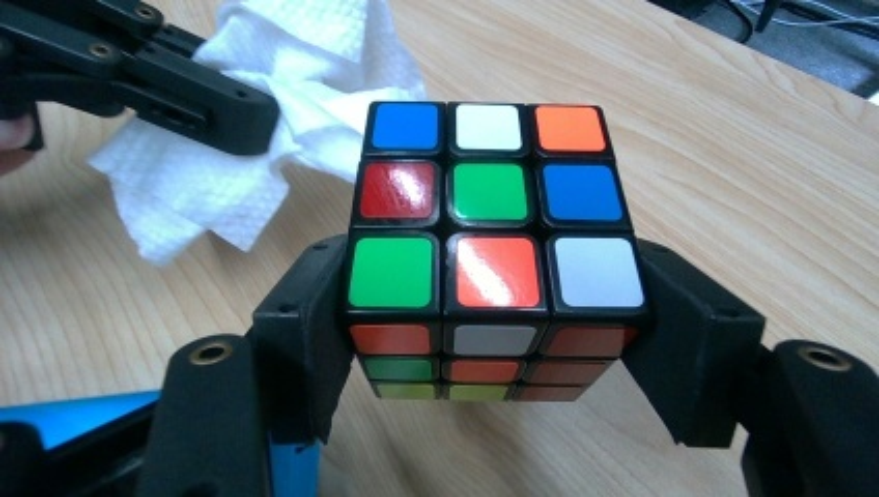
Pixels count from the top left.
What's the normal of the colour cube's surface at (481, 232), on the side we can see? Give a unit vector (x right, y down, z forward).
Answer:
x=-0.01, y=-0.53, z=-0.85
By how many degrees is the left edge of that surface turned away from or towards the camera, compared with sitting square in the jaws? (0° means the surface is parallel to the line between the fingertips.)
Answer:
Away from the camera by 1 degree.
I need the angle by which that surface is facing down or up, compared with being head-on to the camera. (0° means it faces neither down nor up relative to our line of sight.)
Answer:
Up by 34 degrees.
